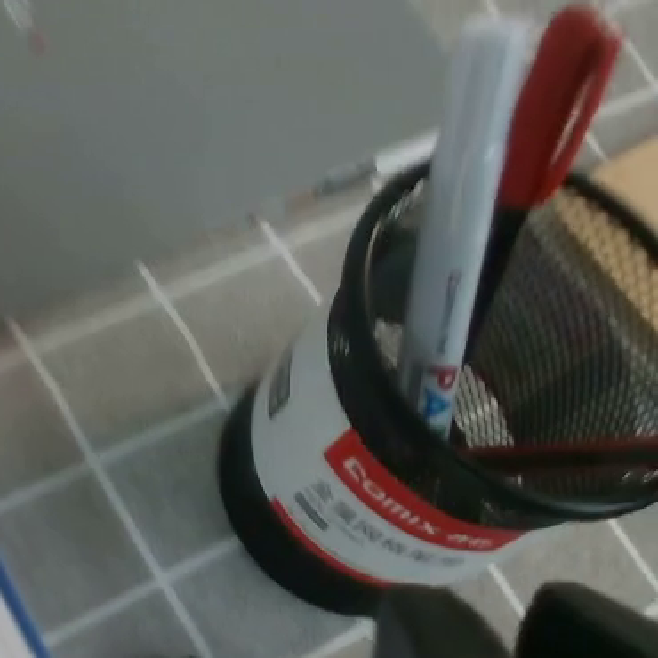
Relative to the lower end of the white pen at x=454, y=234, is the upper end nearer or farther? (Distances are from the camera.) Nearer
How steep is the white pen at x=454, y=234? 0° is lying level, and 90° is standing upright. 56 deg
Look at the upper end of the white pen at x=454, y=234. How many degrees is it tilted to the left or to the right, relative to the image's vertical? To the right by 10 deg
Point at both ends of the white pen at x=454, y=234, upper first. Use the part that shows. x=493, y=19 and x=417, y=431
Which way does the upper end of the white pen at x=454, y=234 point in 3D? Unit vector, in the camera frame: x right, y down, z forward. (0.09, -0.86, -0.50)
